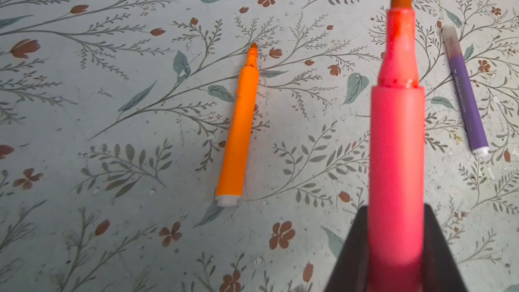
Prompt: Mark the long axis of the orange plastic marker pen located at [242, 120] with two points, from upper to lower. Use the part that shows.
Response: [254, 43] and [228, 206]

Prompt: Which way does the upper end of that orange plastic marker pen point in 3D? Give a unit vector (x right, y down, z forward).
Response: x=0.07, y=-0.96, z=0.26

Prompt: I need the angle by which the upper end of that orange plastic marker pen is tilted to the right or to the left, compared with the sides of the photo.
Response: 9° right

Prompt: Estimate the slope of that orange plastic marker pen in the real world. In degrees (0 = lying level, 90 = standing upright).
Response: 0°

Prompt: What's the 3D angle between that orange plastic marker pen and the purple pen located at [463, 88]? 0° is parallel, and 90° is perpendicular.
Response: 2°

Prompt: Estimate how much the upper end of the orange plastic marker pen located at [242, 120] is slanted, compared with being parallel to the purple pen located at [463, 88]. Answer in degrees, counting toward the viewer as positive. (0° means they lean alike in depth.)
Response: 0

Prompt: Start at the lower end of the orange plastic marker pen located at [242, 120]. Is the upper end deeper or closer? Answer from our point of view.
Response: deeper

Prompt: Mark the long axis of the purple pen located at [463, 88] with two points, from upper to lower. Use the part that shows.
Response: [447, 24] and [481, 155]

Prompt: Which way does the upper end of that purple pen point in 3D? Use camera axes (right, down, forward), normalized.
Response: x=0.04, y=-0.96, z=0.27

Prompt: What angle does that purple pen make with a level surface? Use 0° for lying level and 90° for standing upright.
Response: 0°

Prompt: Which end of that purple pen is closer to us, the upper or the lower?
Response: lower

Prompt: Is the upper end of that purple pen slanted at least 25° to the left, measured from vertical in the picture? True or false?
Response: false

